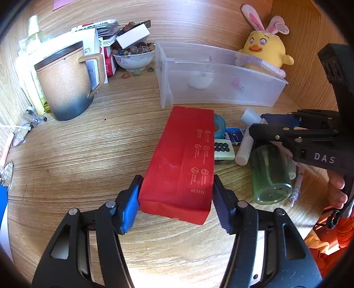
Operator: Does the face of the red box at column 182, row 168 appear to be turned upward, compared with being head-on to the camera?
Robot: yes
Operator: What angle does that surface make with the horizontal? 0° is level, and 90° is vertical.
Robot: 5 degrees
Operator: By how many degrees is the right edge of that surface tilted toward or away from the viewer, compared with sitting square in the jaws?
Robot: 0 degrees
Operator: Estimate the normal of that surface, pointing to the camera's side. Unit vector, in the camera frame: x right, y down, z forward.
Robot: [0.01, -0.66, -0.75]
